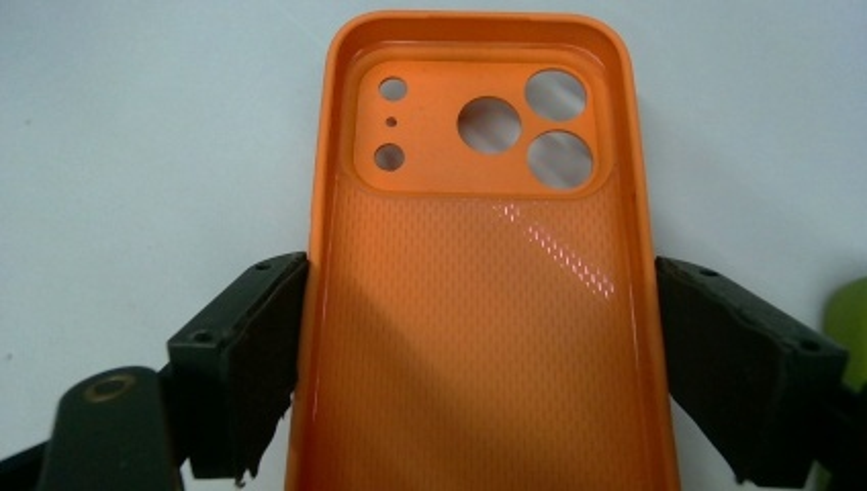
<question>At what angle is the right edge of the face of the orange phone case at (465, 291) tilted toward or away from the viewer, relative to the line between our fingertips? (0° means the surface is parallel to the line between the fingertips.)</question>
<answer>Toward by 1 deg.</answer>
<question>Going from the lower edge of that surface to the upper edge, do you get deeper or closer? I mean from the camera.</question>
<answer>Deeper.</answer>
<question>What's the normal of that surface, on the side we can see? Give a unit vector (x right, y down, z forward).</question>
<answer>[0.00, -0.28, -0.96]</answer>
